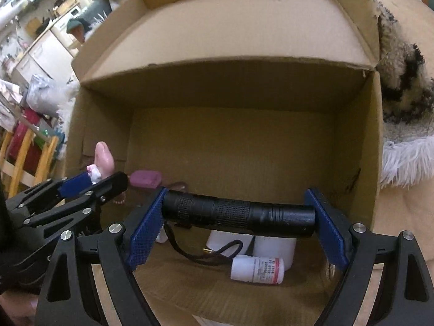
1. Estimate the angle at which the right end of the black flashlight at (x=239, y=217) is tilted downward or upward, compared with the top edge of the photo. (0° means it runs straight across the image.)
Down by 7 degrees.
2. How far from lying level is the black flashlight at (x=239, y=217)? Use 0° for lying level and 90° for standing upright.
8 degrees.
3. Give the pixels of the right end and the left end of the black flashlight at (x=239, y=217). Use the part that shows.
(x=317, y=223) and (x=162, y=203)
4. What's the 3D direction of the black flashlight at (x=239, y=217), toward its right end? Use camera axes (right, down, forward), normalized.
[0.97, 0.12, -0.20]
